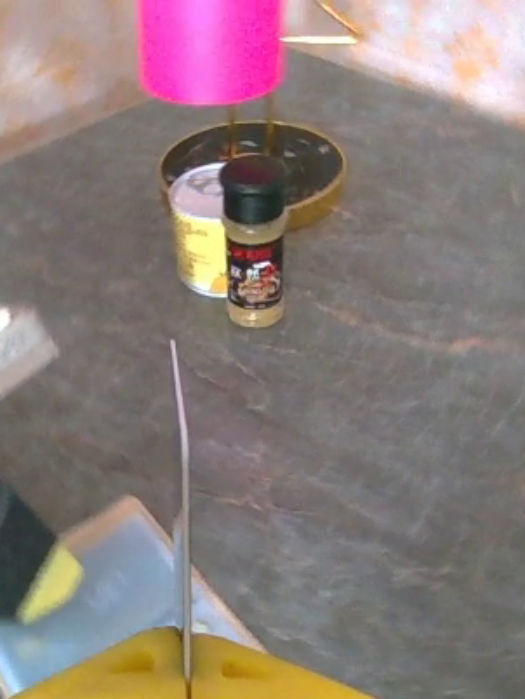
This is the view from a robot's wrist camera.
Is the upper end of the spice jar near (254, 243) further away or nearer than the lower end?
nearer
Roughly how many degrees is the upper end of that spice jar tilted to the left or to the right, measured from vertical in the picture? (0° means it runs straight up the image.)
right by 1 degree
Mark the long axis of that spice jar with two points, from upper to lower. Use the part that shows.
(255, 155) and (253, 327)
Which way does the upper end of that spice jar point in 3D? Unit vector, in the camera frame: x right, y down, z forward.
x=0.02, y=-0.78, z=-0.62
